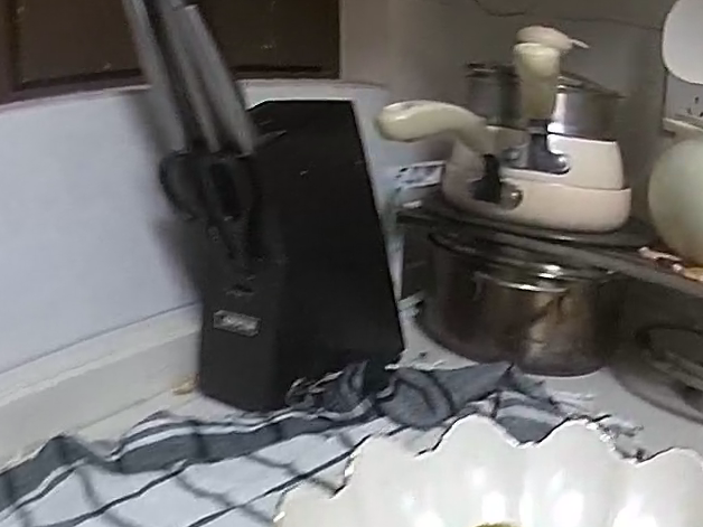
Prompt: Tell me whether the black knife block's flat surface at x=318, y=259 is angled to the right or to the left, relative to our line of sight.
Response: to the right

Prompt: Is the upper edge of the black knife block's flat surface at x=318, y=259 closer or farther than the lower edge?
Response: closer

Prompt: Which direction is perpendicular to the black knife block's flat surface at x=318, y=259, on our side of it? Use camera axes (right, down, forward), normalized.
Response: [0.75, 0.15, -0.65]

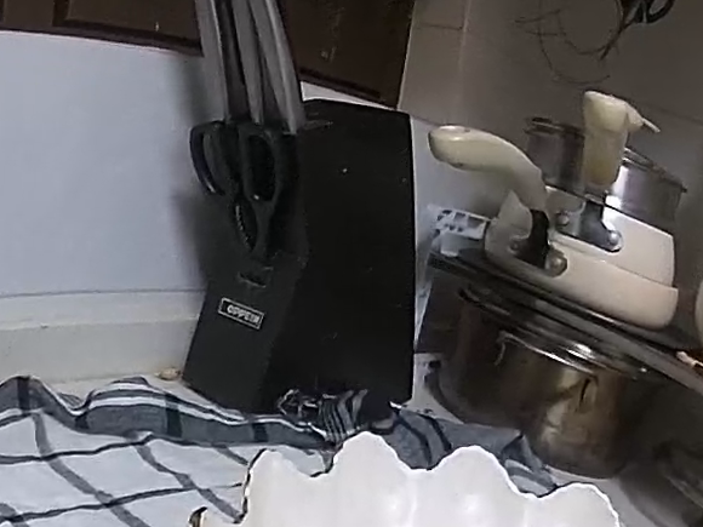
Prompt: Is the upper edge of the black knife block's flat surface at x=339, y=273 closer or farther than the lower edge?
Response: closer

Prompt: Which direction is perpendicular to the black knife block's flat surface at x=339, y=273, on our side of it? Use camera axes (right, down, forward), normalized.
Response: [0.69, 0.24, -0.68]

